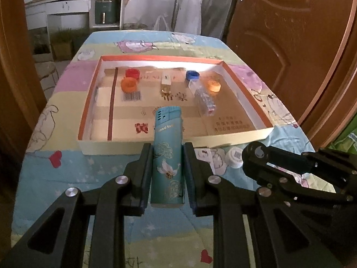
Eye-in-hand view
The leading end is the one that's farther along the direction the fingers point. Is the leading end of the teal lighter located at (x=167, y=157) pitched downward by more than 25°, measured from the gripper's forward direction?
No

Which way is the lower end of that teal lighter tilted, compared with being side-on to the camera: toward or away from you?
Toward

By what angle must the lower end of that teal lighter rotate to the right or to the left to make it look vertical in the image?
Turn it 1° right

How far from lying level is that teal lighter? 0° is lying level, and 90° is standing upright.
13°

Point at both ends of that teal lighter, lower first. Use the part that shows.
(x=167, y=207) and (x=168, y=106)

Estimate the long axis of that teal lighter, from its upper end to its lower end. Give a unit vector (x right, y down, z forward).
x=0.02, y=0.91, z=-0.42

